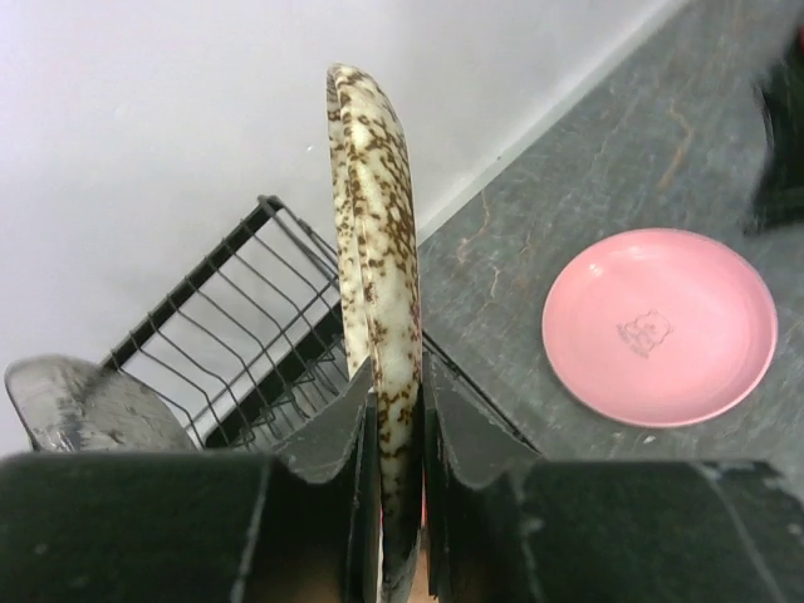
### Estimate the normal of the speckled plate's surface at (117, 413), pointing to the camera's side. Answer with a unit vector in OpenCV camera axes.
x=0.71, y=-0.70, z=0.07

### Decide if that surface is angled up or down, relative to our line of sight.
up

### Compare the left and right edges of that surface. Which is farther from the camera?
right

